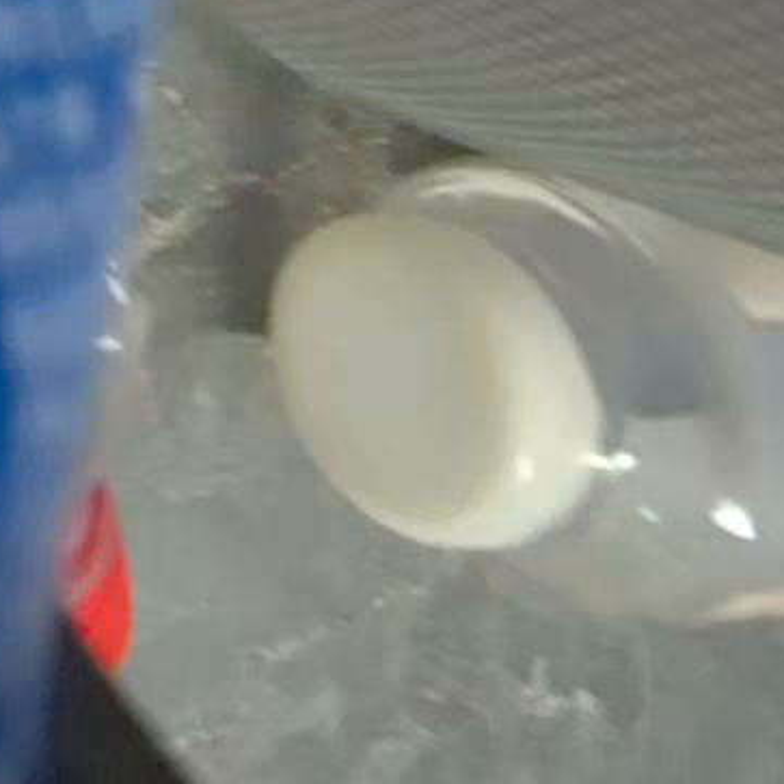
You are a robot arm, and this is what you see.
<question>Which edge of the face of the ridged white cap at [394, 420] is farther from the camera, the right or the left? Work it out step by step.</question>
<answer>Normal (right, down, forward): x=-0.55, y=0.10, z=-0.83
Result: left</answer>
